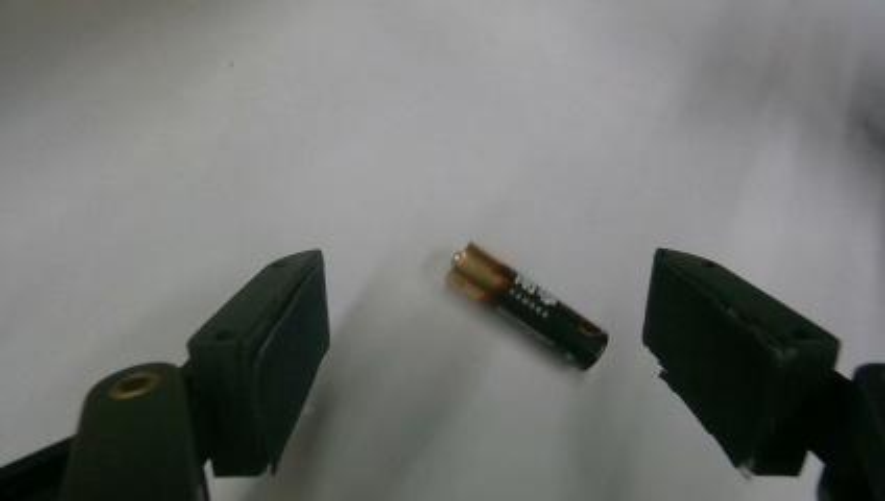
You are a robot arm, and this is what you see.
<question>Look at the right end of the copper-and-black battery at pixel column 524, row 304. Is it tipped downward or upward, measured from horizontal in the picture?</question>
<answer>Down.</answer>
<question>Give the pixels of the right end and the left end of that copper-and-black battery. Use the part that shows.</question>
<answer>column 601, row 355 and column 454, row 257</answer>
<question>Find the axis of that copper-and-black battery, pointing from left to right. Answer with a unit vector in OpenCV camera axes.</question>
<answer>x=0.83, y=0.55, z=-0.08</answer>
